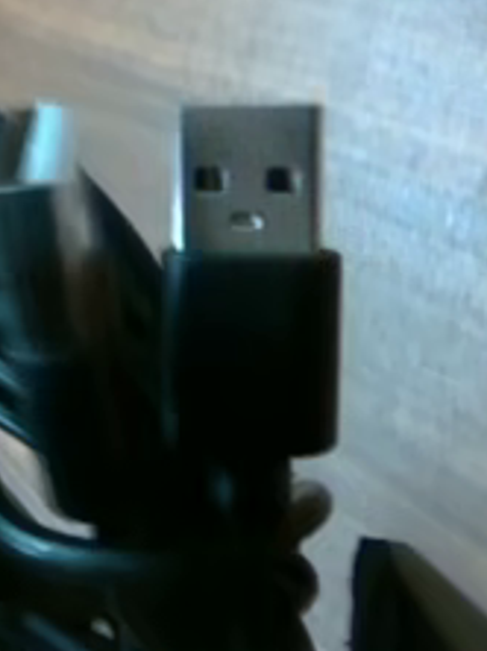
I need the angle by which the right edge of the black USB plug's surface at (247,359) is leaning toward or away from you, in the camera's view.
toward by 1 deg

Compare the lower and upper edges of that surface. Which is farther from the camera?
lower

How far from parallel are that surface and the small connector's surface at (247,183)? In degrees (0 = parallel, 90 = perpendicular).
26 deg

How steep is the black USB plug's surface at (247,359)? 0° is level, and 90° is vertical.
49 deg

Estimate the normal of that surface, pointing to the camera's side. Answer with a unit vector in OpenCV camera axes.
x=-0.02, y=0.41, z=-0.91

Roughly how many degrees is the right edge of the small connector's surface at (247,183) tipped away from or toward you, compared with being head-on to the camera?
toward by 3 deg

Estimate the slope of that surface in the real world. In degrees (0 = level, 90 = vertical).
35 deg

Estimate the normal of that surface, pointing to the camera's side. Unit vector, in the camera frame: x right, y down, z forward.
x=-0.06, y=-0.03, z=-1.00

